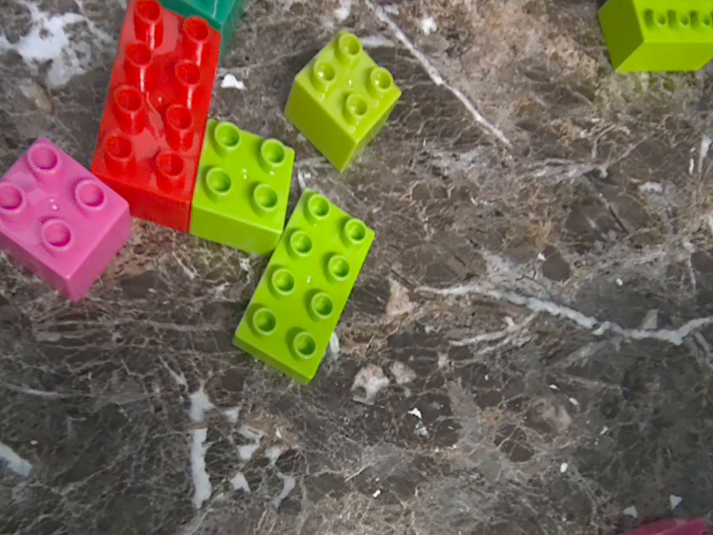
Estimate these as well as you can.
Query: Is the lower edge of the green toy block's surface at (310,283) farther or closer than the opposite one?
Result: Closer
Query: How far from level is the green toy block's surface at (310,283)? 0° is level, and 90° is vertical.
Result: 0°
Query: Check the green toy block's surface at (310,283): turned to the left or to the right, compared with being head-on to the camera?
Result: Right
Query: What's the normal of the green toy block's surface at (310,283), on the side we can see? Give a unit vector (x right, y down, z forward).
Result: [0.36, -0.41, -0.84]
